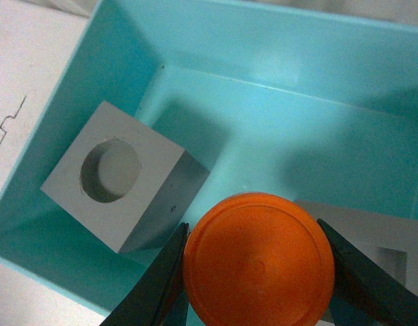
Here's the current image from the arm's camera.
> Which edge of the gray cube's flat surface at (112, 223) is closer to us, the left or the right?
Right.
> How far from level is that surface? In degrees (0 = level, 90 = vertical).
0°.
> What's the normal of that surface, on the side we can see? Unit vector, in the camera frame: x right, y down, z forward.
(-0.23, -0.27, -0.94)
